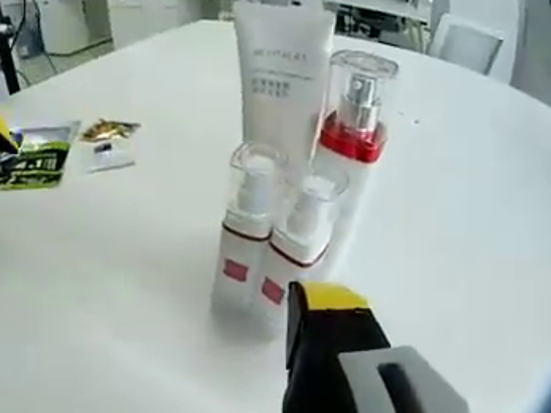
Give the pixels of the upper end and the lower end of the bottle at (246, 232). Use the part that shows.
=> (263, 143) and (222, 319)
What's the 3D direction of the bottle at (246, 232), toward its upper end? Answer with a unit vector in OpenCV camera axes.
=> [0.19, -0.81, -0.55]
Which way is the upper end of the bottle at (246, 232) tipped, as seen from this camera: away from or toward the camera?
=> Toward
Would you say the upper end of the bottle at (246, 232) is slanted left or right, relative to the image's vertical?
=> Right
